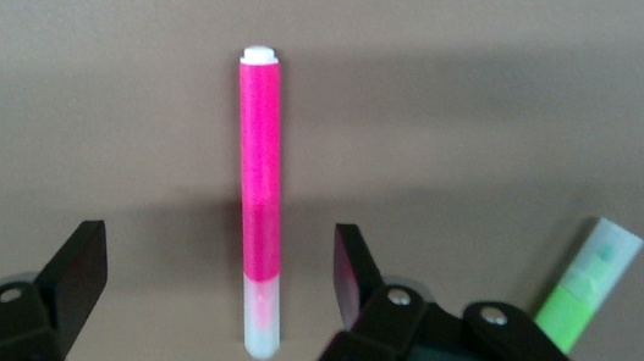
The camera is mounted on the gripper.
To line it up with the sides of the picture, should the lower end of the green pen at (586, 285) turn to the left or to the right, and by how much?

turn it right by 32 degrees

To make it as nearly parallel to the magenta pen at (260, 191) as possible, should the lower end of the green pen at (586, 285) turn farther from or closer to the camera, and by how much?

turn it farther from the camera by 23 degrees

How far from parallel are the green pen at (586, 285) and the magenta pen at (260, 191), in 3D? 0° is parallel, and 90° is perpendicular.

29 degrees

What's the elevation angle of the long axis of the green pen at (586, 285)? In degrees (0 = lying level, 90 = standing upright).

2 degrees

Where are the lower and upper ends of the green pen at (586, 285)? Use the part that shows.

(550, 342) and (622, 228)

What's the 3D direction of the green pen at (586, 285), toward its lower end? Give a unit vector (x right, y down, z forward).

[-0.49, 0.84, 0.22]

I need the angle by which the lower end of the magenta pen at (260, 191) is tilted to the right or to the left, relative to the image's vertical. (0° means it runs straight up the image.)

0 degrees

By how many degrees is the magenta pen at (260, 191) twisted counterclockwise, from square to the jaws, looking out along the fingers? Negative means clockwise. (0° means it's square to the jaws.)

0

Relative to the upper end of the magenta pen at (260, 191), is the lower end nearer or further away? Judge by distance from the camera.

further away

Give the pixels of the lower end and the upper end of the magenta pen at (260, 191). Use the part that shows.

(261, 358) and (259, 46)

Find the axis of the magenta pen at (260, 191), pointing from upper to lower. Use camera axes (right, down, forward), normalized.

[-0.03, 0.91, 0.41]

